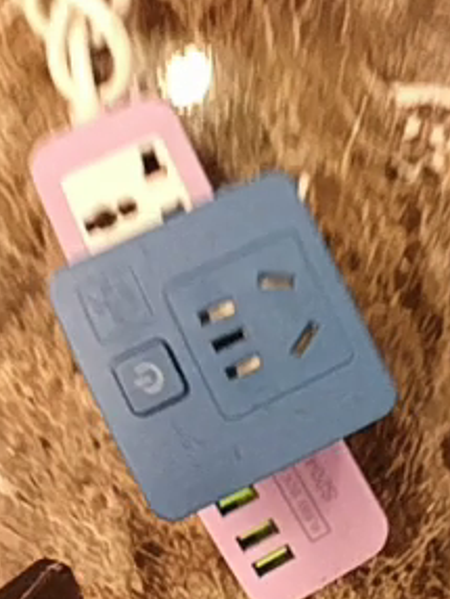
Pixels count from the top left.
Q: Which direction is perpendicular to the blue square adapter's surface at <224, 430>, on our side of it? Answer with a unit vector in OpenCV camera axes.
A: x=0.05, y=-0.08, z=-1.00
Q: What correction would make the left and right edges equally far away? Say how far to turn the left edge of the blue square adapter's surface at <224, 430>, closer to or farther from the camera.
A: turn it farther from the camera by 3 deg
